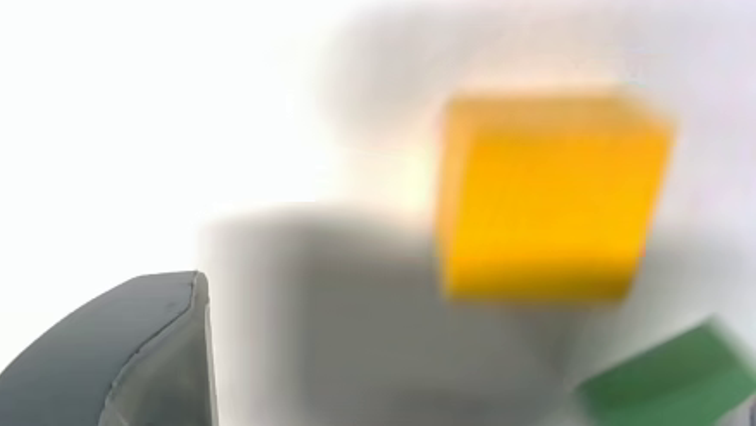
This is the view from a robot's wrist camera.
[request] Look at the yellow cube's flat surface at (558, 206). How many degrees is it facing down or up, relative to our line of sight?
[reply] Down by 23°
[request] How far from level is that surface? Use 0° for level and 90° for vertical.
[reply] 3°
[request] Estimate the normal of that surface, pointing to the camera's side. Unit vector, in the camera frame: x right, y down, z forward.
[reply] (0.01, 0.38, -0.92)
